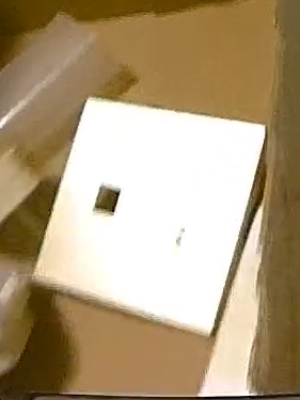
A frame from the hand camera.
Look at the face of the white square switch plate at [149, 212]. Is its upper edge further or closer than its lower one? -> Further
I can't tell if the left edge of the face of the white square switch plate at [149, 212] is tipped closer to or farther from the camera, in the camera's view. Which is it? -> Farther
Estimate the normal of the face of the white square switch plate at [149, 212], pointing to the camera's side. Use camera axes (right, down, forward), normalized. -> [-0.46, -0.22, -0.86]
